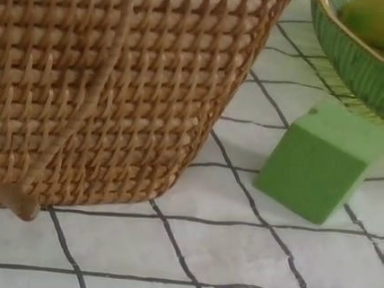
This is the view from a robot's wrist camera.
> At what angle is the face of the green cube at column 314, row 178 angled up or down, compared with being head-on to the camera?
19° down.
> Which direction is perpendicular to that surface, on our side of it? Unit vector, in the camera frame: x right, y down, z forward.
[-0.37, 0.28, -0.89]
